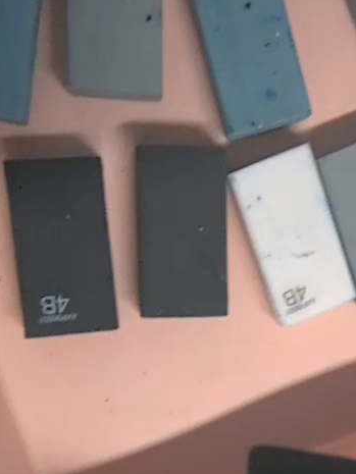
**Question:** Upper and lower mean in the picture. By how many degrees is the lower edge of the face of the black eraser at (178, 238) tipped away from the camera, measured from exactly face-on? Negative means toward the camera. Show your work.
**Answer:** Normal (right, down, forward): (0.03, 0.02, -1.00)
Result: 1

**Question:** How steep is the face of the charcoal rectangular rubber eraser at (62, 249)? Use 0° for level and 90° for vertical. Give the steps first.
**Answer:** Normal (right, down, forward): (0.06, 0.04, -1.00)
Up: (0.07, 0.02, -1.00)
Result: 1 degree

